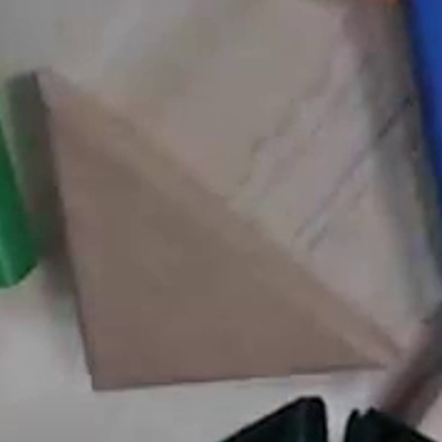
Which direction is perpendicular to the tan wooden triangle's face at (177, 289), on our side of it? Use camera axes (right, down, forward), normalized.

[-0.20, 0.19, -0.96]

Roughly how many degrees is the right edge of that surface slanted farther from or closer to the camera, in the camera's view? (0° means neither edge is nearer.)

14° closer to the camera

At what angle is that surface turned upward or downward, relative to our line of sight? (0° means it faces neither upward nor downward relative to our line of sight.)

15° downward

